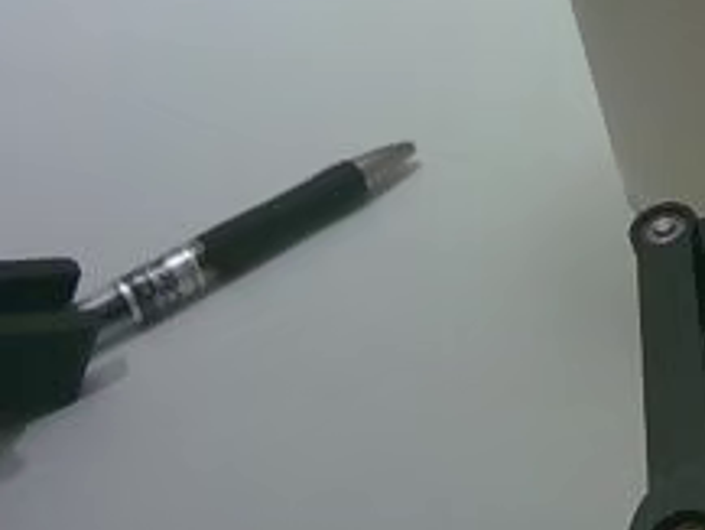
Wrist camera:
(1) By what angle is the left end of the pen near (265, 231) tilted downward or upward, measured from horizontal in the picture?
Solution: Down by 29 degrees
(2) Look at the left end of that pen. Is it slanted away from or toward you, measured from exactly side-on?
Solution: Toward
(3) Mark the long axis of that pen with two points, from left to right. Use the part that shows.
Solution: (91, 325) and (415, 149)
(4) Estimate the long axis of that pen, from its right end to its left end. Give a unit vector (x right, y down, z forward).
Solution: [-0.79, 0.47, -0.38]
